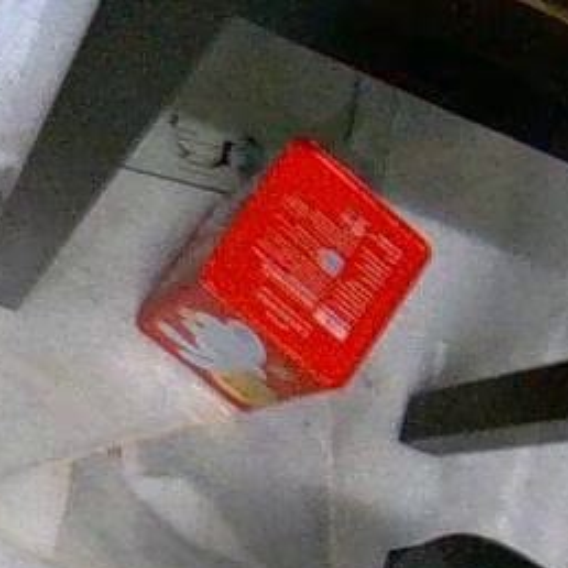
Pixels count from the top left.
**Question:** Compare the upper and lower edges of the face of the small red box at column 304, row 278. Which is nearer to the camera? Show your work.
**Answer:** Normal (right, down, forward): [0.40, -0.14, -0.91]
Result: the lower edge

